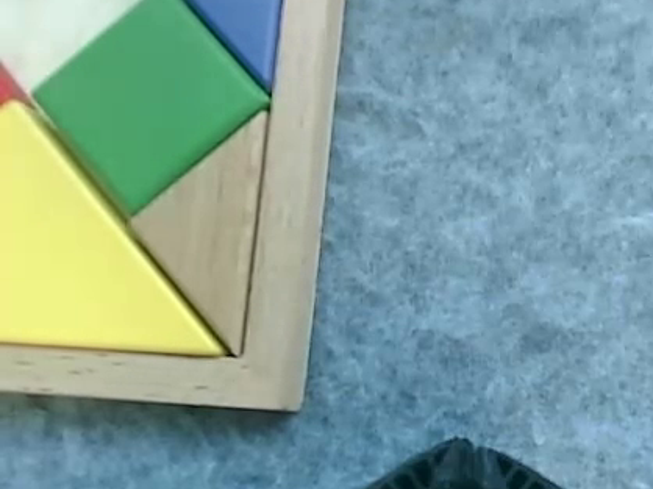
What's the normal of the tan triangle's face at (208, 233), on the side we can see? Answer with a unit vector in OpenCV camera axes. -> [-0.27, -0.23, -0.93]
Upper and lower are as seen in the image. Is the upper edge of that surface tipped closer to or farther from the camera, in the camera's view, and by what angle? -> farther from the camera by 15°
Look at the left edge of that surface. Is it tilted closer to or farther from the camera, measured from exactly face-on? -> farther from the camera
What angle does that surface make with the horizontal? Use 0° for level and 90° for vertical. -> 2°
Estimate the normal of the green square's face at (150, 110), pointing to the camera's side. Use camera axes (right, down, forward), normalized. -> [-0.29, -0.24, -0.93]
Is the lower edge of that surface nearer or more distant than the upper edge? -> nearer
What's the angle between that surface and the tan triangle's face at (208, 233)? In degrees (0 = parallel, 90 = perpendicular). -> 1°
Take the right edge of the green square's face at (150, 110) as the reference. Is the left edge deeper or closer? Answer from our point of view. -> deeper
